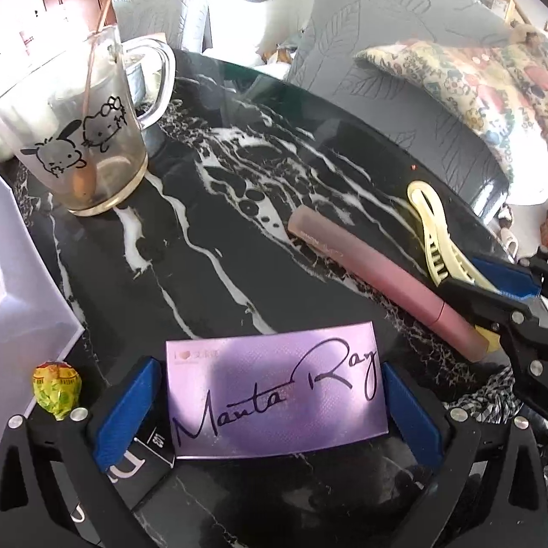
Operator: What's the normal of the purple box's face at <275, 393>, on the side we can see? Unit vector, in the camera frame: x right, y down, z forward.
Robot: [0.06, -0.38, -0.93]
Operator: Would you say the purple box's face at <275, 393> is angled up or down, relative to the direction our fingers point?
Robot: Up
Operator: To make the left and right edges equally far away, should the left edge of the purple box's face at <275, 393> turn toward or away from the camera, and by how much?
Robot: Turn it 4° away from the camera
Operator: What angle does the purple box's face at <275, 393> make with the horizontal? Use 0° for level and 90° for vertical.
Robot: 2°
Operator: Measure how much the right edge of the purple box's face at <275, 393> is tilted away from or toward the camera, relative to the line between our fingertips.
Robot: 1° away
